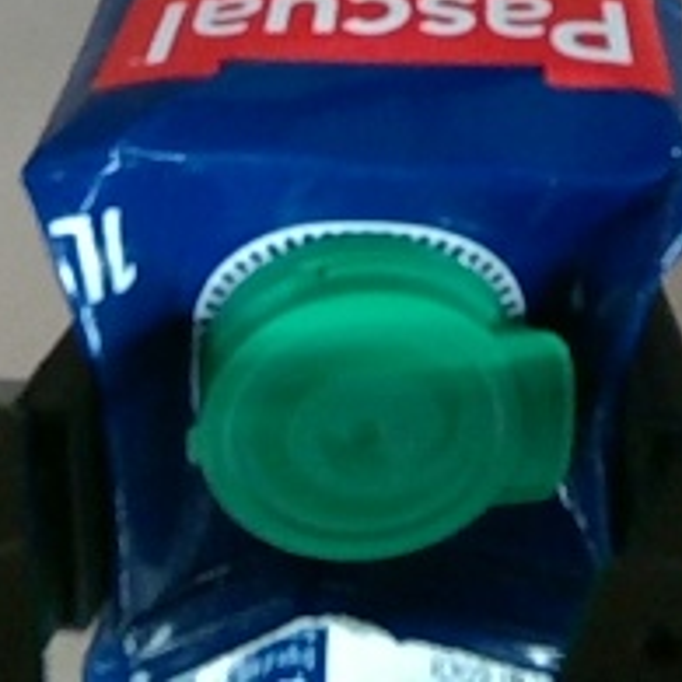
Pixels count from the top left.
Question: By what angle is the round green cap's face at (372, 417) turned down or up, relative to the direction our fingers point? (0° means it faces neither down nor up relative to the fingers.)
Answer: 10° down

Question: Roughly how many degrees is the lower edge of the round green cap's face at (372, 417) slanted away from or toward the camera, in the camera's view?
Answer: 38° away from the camera

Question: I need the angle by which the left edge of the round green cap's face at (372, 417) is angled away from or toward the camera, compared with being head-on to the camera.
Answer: 1° away from the camera

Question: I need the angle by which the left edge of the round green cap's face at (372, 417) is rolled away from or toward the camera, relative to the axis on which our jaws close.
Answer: 3° toward the camera

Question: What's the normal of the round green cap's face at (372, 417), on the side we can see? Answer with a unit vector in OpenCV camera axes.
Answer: x=-0.03, y=0.57, z=-0.82

